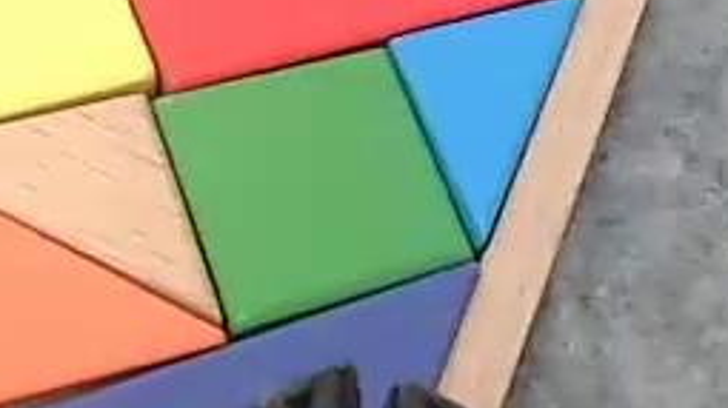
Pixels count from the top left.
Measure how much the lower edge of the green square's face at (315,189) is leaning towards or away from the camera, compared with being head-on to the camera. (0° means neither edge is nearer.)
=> Towards by 24°.
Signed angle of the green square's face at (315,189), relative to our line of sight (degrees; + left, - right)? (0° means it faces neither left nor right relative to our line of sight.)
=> -8
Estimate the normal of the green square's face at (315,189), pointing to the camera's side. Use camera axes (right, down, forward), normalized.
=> x=0.16, y=-0.39, z=-0.91
